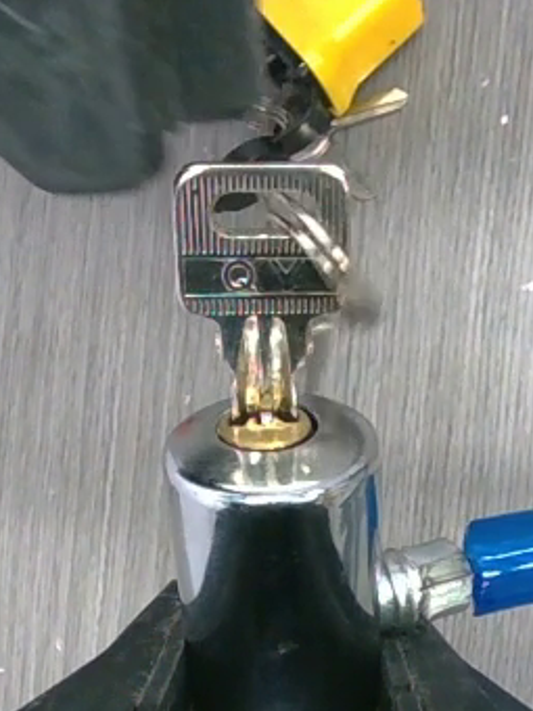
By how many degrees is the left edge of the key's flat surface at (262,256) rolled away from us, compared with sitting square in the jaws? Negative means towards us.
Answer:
-2
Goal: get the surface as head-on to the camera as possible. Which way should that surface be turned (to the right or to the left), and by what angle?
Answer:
turn it 1° to the left
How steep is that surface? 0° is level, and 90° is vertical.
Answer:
34°
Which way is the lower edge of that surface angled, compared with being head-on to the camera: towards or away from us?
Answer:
away from us
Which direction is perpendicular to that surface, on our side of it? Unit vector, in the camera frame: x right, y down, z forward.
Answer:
(0.01, 0.29, -0.96)
